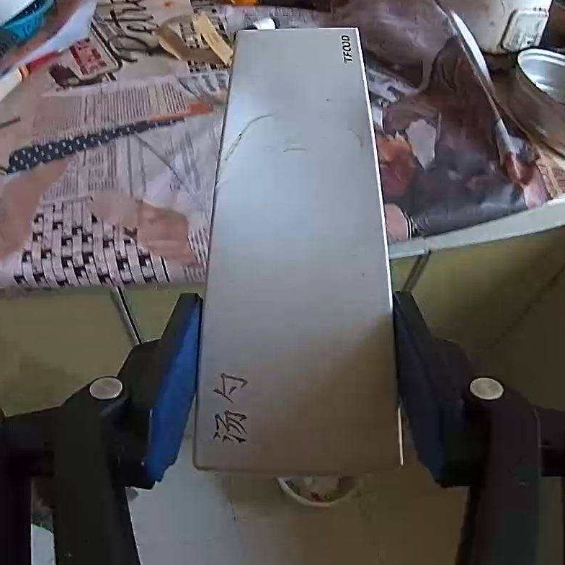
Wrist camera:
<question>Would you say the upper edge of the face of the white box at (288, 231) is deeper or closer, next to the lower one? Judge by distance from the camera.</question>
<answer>deeper</answer>
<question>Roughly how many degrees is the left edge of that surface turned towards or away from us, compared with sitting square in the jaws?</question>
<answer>towards by 3°</answer>
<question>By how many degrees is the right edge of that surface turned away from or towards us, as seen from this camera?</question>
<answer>away by 3°</answer>
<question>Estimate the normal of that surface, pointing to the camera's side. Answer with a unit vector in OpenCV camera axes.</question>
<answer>x=0.03, y=-0.32, z=-0.95</answer>
